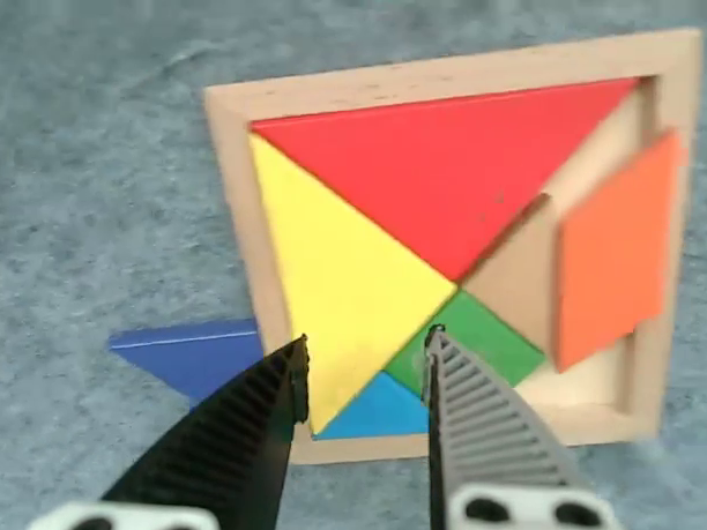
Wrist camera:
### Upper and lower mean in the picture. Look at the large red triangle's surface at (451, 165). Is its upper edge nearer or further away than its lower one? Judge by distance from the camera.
Nearer

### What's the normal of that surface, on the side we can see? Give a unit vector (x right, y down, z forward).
[0.01, 0.36, -0.93]

